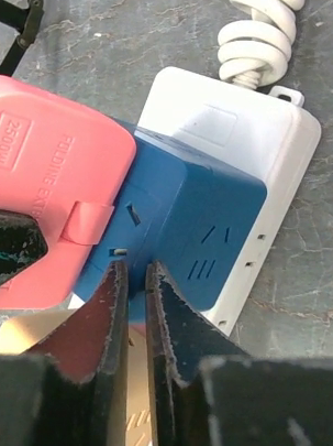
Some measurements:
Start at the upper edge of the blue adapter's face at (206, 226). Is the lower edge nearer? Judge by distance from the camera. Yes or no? No.
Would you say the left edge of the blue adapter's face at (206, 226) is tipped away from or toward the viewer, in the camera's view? Toward the viewer.
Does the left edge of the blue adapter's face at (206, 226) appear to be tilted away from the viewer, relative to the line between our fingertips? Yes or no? No.
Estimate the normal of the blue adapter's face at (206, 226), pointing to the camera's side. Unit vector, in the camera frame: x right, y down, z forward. [0.70, 0.40, -0.58]
